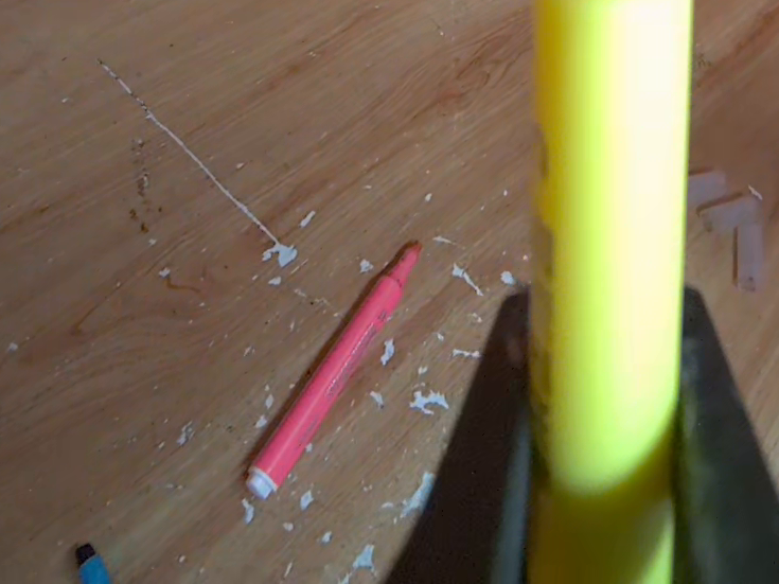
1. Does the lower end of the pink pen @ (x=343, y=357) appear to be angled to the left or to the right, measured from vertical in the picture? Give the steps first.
Ends: lower (x=253, y=494); upper (x=419, y=243)
Result: To the left
